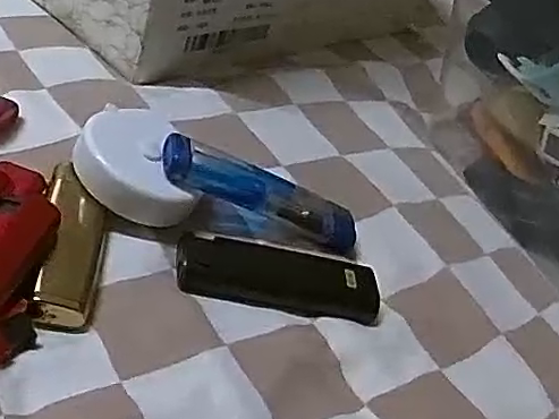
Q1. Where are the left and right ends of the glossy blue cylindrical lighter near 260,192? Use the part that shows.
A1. 161,151 and 358,236

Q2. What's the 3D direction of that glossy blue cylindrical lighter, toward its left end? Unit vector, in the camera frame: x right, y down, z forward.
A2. (-0.84, -0.34, -0.42)

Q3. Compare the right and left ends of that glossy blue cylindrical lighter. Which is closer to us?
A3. the left end

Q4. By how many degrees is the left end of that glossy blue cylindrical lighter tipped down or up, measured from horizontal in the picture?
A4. 23 degrees up

